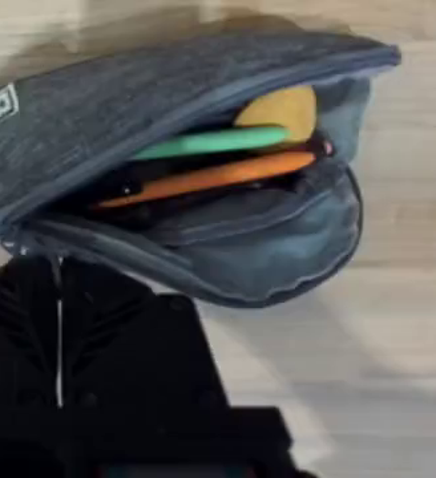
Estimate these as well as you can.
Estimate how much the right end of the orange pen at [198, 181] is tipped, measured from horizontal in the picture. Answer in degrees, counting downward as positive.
-13

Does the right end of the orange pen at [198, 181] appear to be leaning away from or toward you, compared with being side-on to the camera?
away

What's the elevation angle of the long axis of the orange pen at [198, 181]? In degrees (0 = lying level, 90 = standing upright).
2°

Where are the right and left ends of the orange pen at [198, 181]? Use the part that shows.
[314, 155] and [95, 205]

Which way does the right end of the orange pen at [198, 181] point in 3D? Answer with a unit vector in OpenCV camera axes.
x=0.96, y=-0.22, z=0.19

